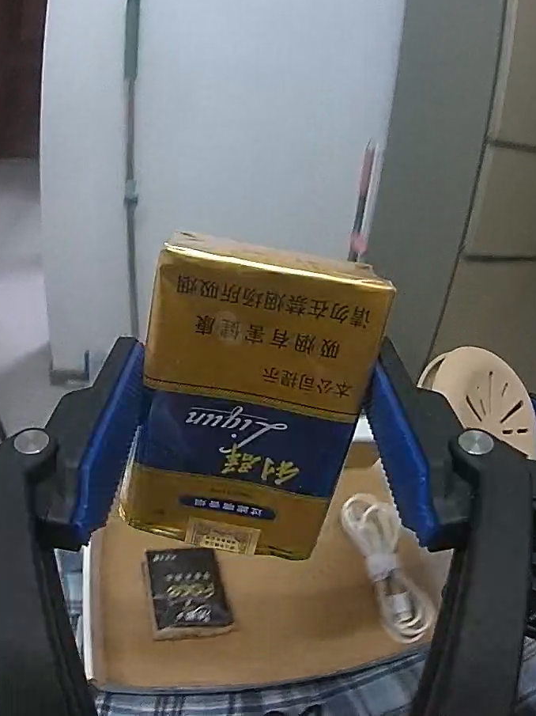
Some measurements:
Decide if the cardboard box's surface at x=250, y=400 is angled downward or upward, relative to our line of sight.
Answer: down
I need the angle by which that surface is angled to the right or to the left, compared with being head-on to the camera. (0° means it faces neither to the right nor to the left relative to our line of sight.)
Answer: 2 degrees left
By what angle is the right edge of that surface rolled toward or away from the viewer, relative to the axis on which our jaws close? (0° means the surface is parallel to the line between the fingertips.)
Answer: 2 degrees toward
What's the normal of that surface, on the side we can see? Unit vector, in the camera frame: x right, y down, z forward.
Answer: (0.00, 0.39, -0.92)
